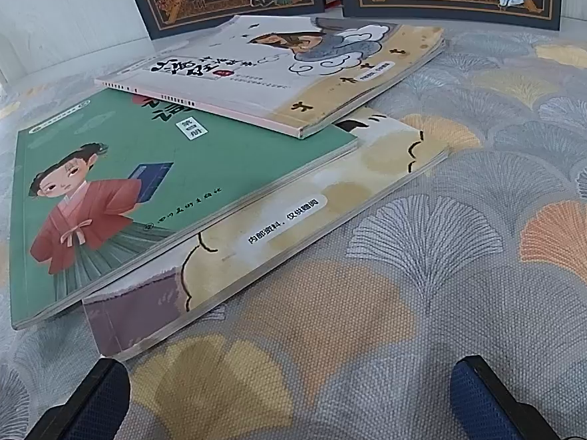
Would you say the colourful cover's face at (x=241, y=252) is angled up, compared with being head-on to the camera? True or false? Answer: true
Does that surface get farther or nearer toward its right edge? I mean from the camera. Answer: nearer
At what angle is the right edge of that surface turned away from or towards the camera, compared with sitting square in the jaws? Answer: towards by 9 deg
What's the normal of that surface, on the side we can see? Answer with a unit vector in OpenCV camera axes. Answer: x=-0.13, y=-0.67, z=-0.73
